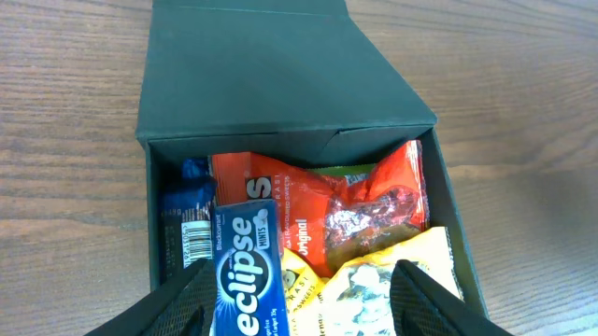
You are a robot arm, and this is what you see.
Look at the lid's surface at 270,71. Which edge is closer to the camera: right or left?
left
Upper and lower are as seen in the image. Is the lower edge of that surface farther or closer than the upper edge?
closer
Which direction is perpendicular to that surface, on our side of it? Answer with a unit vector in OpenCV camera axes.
[0.15, -0.69, -0.71]
